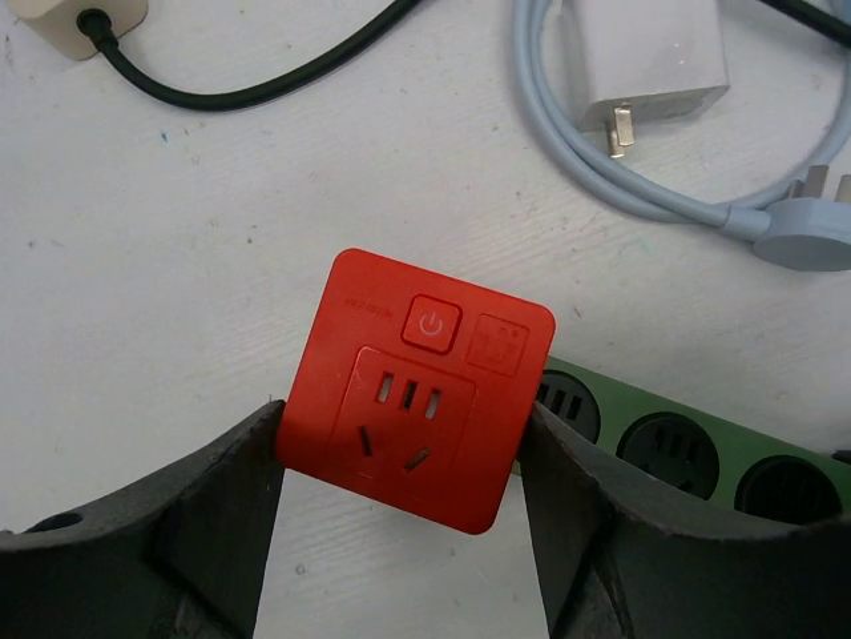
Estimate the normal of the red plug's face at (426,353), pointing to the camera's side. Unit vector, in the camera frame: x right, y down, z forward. [-0.07, -0.09, -0.99]
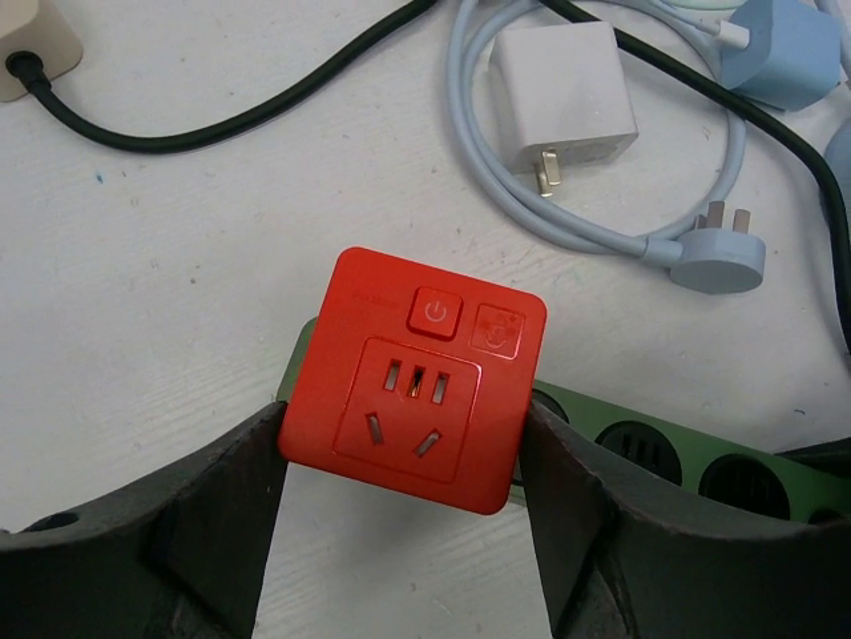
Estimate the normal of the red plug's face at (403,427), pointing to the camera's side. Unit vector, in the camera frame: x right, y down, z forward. [0.03, -0.25, -0.97]
